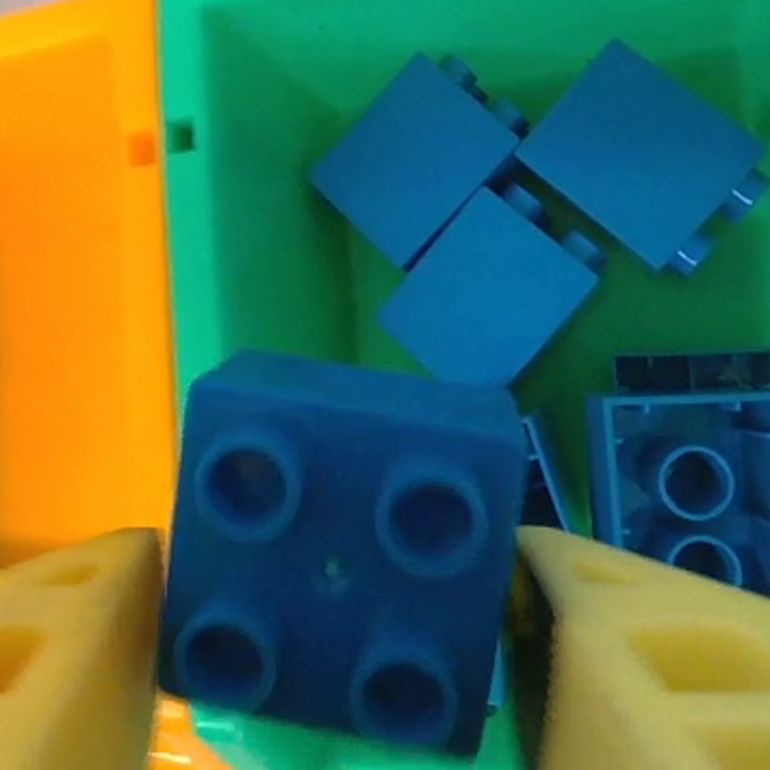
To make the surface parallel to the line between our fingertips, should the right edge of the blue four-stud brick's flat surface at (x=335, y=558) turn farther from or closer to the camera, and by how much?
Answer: turn it 7° farther from the camera
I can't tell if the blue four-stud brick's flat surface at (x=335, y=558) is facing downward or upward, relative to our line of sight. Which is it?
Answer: down
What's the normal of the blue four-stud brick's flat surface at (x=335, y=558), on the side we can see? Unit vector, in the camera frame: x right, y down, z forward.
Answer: [-0.06, 0.20, -0.98]
